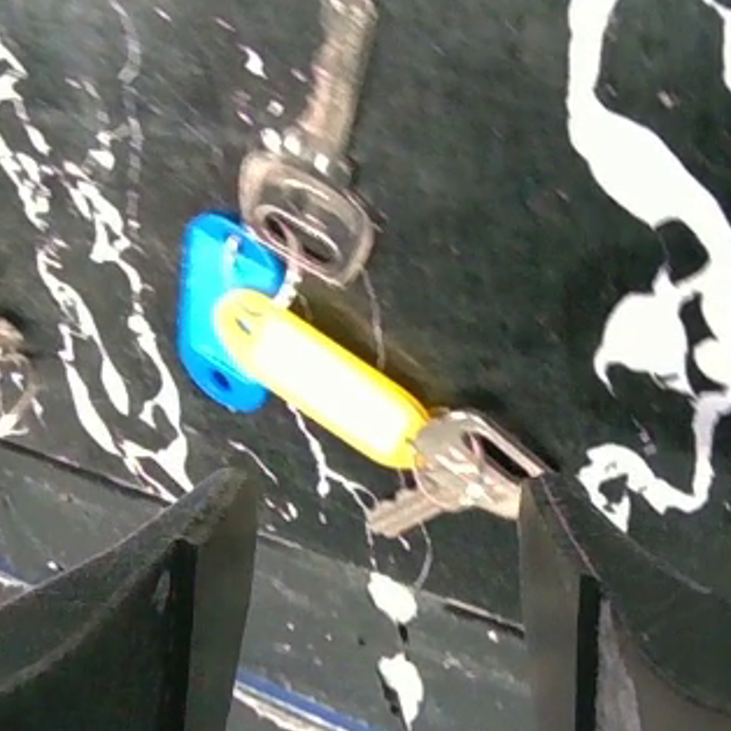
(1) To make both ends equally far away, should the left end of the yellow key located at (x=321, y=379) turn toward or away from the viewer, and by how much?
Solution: turn it 7 degrees toward the viewer
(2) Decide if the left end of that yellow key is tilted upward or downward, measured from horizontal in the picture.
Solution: upward
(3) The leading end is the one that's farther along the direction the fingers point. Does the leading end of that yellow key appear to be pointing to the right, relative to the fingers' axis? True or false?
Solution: false
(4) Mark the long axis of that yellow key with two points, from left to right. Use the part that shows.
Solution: (x=218, y=302) and (x=422, y=454)
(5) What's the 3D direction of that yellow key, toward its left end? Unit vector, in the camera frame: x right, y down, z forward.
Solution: x=-0.80, y=-0.59, z=0.10
